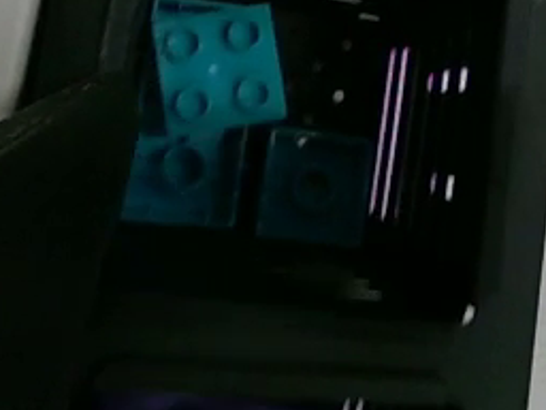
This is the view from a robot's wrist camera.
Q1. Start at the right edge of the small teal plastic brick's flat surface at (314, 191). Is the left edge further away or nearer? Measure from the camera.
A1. nearer

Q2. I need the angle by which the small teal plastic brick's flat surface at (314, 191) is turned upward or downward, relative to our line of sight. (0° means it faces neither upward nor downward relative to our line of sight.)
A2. 0°

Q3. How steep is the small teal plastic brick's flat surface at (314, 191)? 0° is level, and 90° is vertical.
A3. 5°

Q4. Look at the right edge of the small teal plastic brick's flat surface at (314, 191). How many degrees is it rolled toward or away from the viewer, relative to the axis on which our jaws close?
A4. away by 16°

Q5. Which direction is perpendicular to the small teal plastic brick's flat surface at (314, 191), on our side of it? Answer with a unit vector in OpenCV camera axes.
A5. (0.12, 0.02, -0.99)

